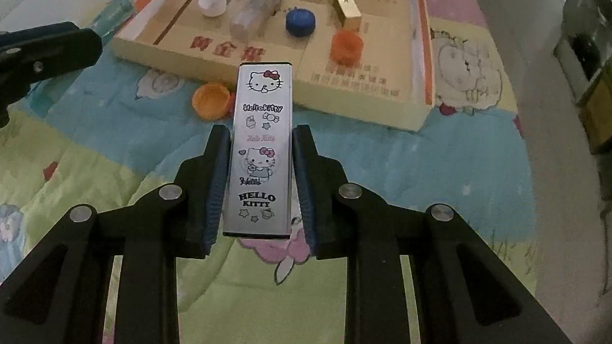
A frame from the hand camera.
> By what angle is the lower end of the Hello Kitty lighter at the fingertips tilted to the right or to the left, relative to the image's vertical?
left by 3 deg
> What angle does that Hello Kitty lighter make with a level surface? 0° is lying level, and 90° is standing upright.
9 deg
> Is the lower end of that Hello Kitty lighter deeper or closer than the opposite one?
closer
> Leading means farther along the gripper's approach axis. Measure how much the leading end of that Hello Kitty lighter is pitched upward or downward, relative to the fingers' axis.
up by 38 deg
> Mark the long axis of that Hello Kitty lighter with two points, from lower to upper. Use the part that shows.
(256, 238) and (266, 61)
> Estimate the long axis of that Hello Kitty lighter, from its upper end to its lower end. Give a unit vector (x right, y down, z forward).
x=0.01, y=0.97, z=-0.25
